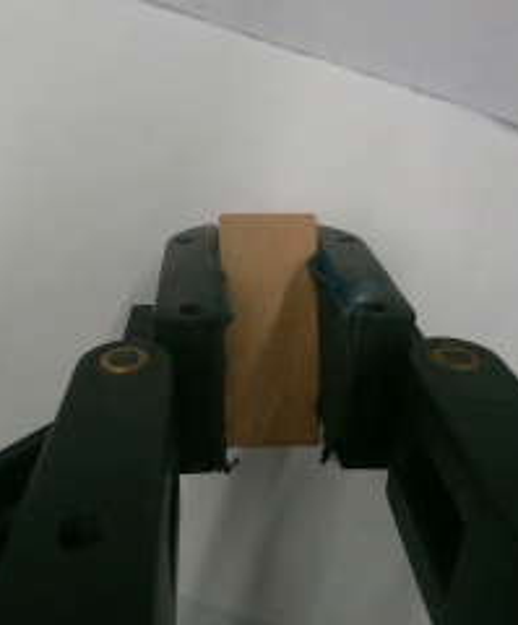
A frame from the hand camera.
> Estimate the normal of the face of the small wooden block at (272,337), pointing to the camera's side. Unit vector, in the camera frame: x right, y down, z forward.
x=0.01, y=-0.02, z=-1.00
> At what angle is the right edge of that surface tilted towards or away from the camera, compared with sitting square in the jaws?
2 degrees towards.
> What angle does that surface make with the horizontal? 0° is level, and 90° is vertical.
4 degrees.
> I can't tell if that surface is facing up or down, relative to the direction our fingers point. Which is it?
Up.
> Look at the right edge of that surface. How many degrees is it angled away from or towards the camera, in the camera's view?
2 degrees away.
